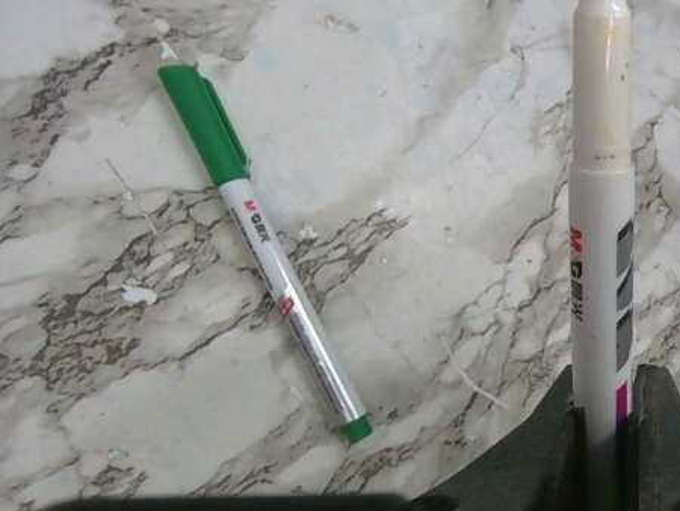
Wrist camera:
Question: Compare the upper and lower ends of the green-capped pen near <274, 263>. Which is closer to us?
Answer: lower

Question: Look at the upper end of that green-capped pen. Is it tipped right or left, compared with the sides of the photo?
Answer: left

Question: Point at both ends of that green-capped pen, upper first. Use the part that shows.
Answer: <175, 61> and <360, 439>

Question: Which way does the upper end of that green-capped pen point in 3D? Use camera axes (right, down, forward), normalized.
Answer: (-0.39, -0.91, 0.13)

